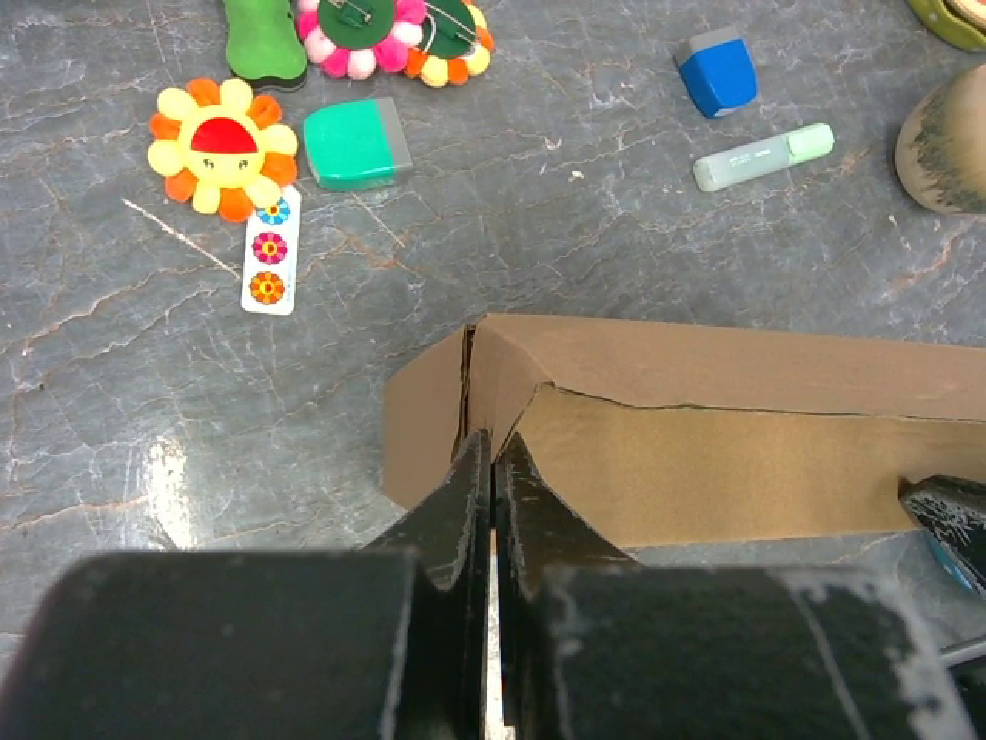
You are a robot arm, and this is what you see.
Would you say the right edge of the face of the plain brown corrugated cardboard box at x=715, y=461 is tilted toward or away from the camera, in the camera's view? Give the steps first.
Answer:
Normal (right, down, forward): [0.29, -0.06, -0.96]
Result: Away from the camera.
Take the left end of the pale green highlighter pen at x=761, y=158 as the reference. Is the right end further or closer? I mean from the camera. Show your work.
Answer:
Ends: right x=833, y=135; left x=695, y=179
Axis, left to right (right, down, forward): [0.90, -0.35, 0.26]
Result: Further.
